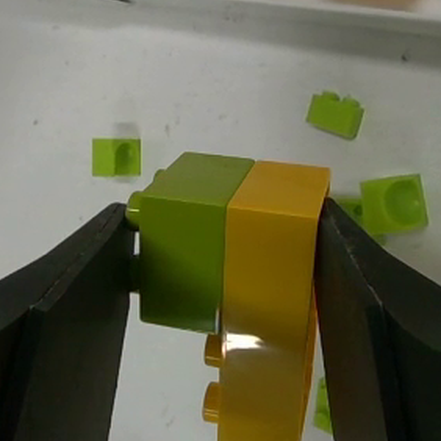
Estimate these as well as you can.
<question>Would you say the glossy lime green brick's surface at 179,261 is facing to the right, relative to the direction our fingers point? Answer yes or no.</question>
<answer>No.</answer>
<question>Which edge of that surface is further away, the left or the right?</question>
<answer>Left.</answer>
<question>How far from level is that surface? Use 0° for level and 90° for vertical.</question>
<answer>29°.</answer>
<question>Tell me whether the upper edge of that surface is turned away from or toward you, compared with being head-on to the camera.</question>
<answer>Toward.</answer>
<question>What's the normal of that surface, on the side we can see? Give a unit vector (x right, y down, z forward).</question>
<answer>x=-0.26, y=0.39, z=-0.89</answer>
